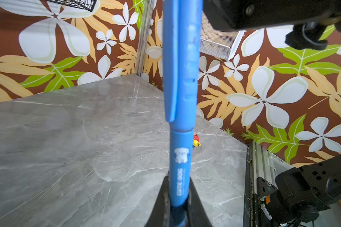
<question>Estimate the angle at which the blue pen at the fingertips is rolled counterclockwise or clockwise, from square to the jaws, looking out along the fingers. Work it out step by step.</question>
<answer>Ends: upper x=182, y=0; lower x=179, y=212
Axis, lower to upper (right, down, forward): x=-0.01, y=-0.95, z=-0.31
Fingers: x=0.03, y=-0.46, z=0.89
Result: 0°.</answer>
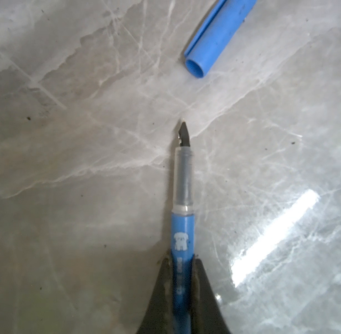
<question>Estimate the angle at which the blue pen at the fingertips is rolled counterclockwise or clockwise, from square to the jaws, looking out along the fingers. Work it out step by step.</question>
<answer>Ends: upper x=183, y=121; lower x=181, y=333
Axis, lower to upper (right, down, forward): x=0.03, y=-0.98, z=0.21
Fingers: x=0.04, y=-0.46, z=0.89
Result: 2° CW.</answer>
